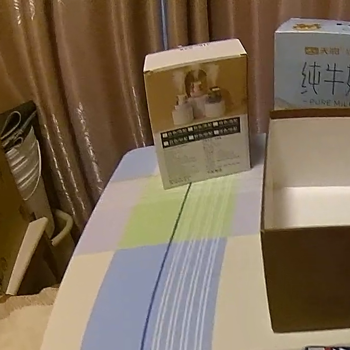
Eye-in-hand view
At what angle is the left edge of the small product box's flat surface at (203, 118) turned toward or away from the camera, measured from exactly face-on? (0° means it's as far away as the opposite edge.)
toward the camera by 6 degrees
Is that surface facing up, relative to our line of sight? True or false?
false
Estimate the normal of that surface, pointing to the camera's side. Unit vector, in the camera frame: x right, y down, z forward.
(0.05, 0.47, -0.88)
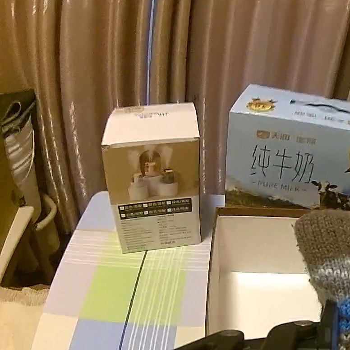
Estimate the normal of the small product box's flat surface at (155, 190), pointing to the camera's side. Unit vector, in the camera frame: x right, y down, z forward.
(0.05, 0.52, -0.85)
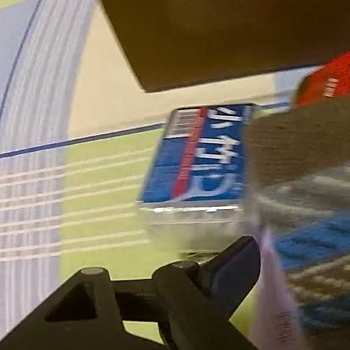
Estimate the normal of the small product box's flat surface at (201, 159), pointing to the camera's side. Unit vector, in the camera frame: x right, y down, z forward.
(-0.27, -0.72, -0.64)
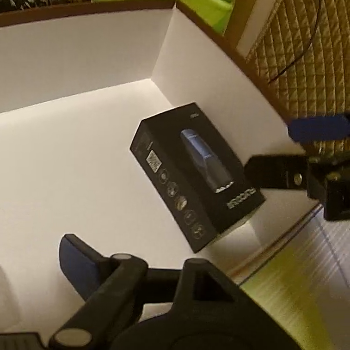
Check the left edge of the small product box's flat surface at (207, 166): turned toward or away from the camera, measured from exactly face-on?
toward the camera
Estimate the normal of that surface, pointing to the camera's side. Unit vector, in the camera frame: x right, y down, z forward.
(0.39, -0.53, -0.75)
